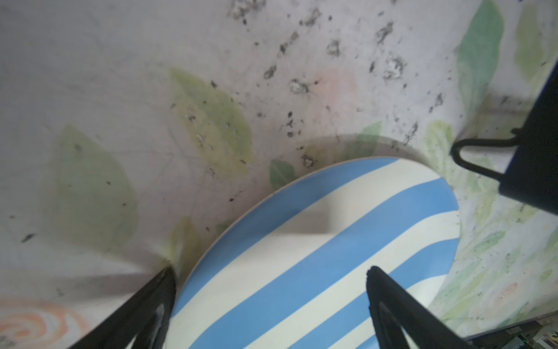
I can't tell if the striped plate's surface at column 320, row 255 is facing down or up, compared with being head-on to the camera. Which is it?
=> Down
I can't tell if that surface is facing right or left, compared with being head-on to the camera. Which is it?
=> Right
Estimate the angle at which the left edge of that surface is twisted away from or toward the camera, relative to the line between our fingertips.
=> 16° toward the camera
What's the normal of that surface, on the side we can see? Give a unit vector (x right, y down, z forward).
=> (0.31, 0.41, -0.86)
